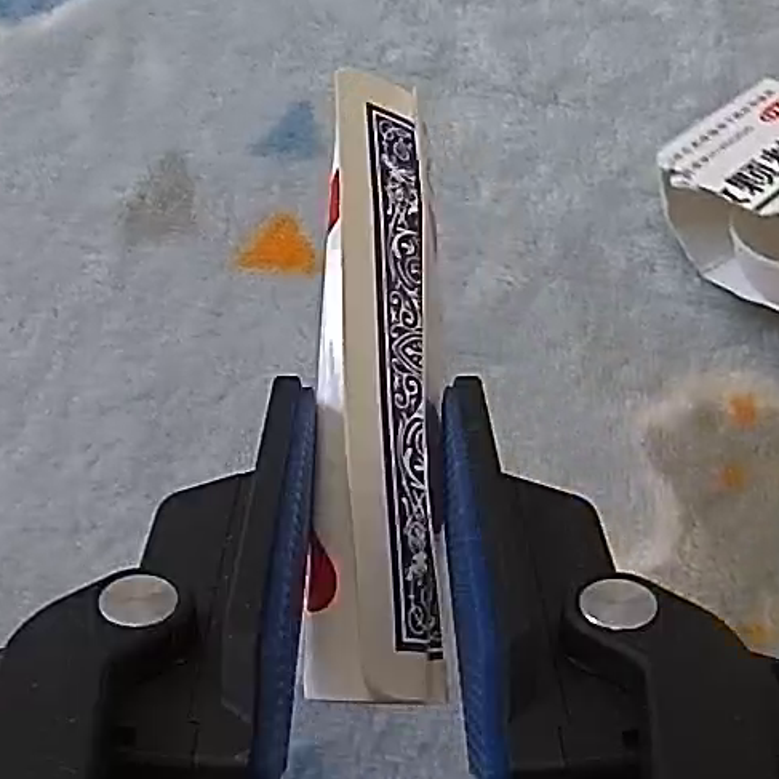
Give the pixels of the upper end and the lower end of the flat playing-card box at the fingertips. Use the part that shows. (x=380, y=69) and (x=377, y=704)
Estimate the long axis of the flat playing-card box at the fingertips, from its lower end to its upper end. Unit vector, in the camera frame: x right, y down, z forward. [0.00, -0.90, 0.43]
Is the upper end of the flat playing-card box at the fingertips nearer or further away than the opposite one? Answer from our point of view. further away
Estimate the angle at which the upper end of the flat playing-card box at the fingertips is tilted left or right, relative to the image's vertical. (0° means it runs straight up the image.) 0 degrees
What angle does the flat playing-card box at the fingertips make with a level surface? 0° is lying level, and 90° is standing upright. 1 degree
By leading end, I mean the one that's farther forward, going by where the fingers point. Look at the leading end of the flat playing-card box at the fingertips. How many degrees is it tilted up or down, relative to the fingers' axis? up by 38 degrees
